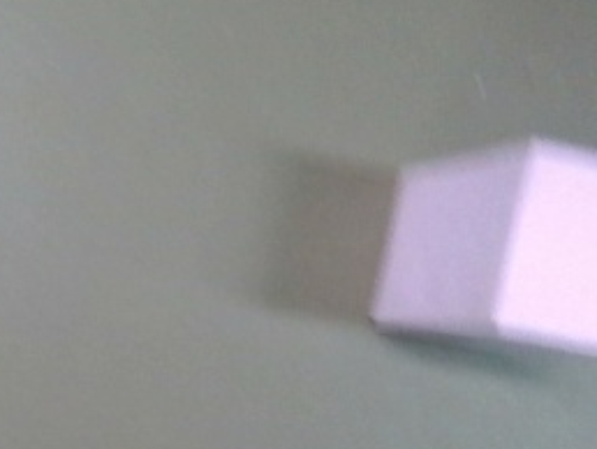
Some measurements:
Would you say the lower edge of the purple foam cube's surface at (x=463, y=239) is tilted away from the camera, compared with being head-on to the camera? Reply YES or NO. NO
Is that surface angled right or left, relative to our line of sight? Left
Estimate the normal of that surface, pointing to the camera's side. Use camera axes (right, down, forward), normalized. [-0.90, -0.18, -0.40]
